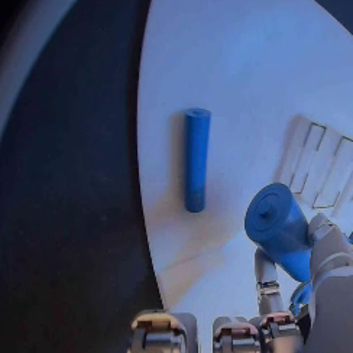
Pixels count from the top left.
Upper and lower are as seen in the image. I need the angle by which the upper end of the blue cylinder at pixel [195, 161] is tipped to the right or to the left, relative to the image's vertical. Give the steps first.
Ends: upper [199, 109]; lower [195, 212]
Result: 2 deg to the right

